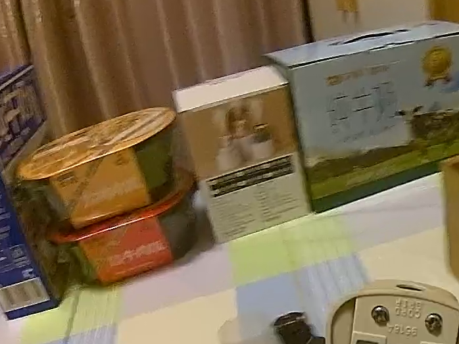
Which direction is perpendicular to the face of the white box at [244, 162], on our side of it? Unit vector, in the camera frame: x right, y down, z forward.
(0.16, 0.34, -0.93)
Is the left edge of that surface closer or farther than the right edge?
Closer
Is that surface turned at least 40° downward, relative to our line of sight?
Nope
